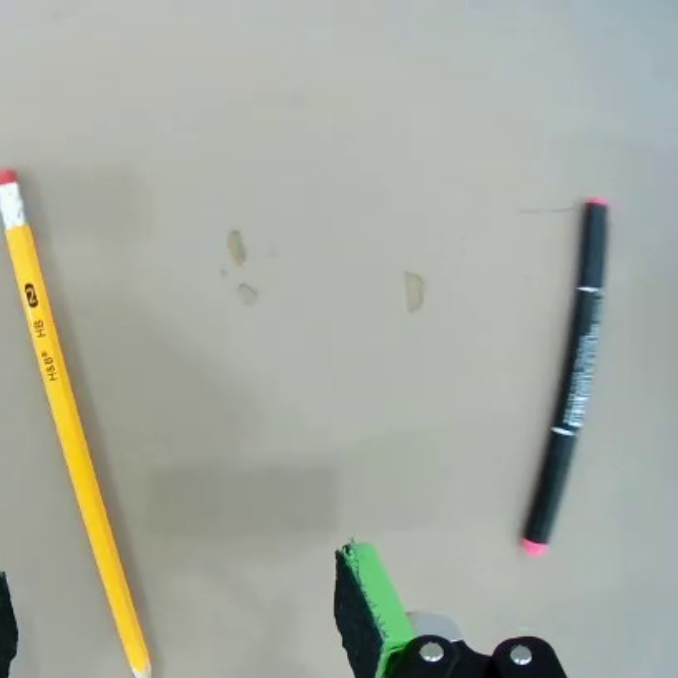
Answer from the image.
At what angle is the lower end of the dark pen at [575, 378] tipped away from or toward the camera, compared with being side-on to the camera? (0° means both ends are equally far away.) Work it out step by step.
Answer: Ends: lower [530, 554]; upper [597, 198]
Axis, upper to lower (right, down, forward): (-0.16, 0.99, 0.05)
Result: 2° away
